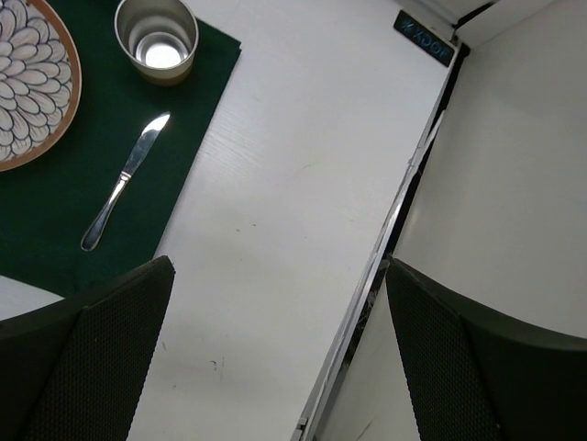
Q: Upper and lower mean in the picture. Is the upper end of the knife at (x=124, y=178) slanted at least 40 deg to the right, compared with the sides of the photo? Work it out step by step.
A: Ends: upper (x=164, y=109); lower (x=83, y=250)
Result: no
